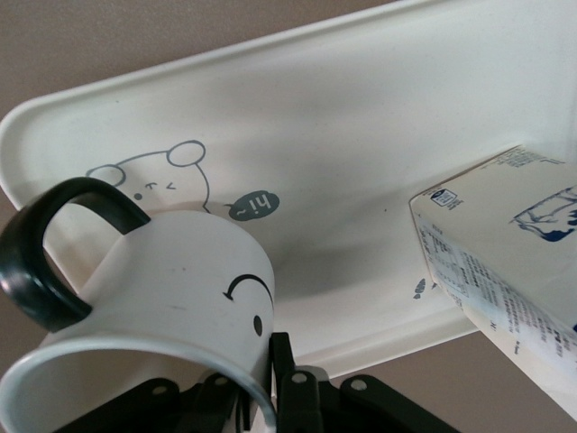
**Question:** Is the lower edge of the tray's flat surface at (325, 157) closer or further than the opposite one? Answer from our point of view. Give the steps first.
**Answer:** Normal (right, down, forward): (0.16, 0.44, -0.88)
Result: Further.

